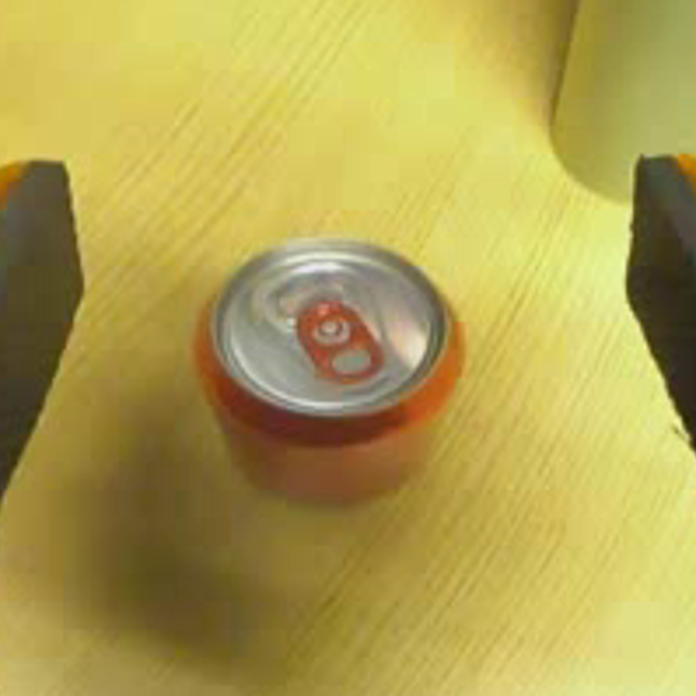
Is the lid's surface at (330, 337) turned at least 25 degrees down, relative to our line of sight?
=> nope
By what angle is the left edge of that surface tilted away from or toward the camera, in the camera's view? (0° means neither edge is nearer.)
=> 1 degree toward
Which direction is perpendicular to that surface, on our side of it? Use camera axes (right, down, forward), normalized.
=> [0.02, -0.25, -0.97]
